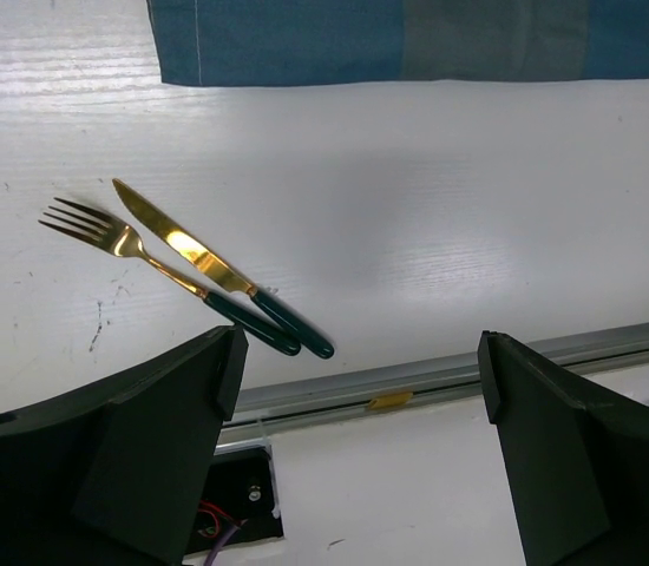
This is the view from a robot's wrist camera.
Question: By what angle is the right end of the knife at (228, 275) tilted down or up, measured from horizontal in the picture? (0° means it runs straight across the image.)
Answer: Down by 37 deg.

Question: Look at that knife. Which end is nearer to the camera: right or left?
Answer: The left end.

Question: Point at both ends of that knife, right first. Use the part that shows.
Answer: (333, 353) and (107, 185)

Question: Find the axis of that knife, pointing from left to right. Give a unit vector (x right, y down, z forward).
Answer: [0.74, 0.60, 0.31]

